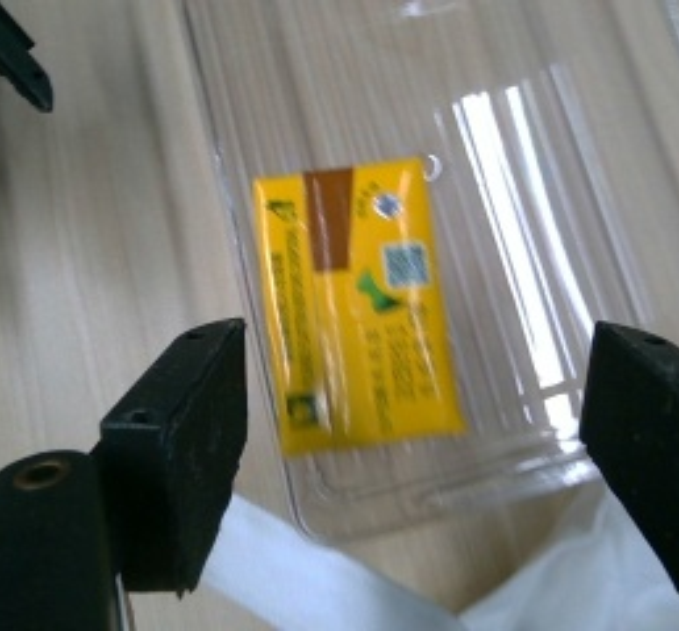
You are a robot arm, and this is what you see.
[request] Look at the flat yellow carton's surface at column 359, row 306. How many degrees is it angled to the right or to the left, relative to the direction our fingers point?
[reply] 0 degrees.
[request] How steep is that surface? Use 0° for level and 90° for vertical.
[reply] 0 degrees.
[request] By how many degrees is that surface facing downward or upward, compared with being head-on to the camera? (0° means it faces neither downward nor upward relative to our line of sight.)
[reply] Up by 12 degrees.
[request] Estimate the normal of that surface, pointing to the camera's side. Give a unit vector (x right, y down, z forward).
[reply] [-0.02, -0.19, -0.98]
